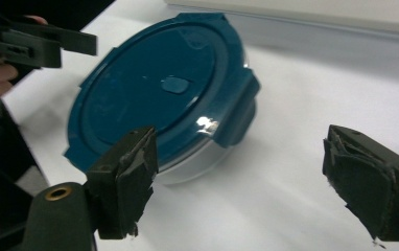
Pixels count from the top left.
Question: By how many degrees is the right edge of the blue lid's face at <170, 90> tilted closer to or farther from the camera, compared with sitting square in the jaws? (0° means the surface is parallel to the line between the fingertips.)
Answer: 20° closer

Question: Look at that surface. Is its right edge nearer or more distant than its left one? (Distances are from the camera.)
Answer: Nearer

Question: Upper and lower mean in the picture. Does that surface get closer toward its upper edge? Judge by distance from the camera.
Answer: No

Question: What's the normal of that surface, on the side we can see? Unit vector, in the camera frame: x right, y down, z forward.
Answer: [-0.41, -0.48, -0.78]

